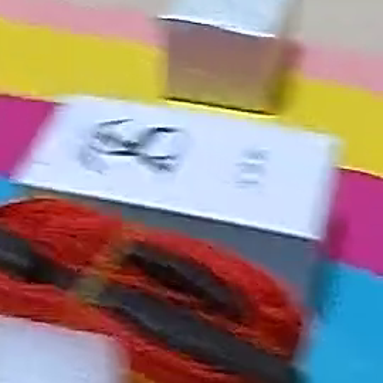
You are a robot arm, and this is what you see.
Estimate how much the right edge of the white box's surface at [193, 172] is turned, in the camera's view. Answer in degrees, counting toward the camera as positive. 0
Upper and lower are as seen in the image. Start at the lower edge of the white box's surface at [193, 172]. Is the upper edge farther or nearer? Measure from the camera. Farther
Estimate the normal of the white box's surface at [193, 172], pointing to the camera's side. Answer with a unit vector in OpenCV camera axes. x=0.00, y=-0.72, z=-0.70
